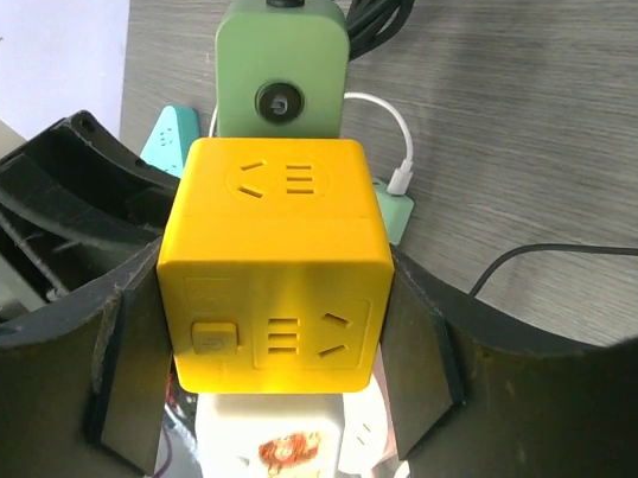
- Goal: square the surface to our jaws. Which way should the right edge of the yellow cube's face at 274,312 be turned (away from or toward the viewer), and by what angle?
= Turn it toward the viewer by 1°.
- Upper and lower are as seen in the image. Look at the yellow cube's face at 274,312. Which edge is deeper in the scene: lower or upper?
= The lower edge.
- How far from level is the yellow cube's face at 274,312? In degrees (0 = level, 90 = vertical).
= 56°.
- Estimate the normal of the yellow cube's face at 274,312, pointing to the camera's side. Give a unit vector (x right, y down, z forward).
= [0.07, 0.59, -0.81]
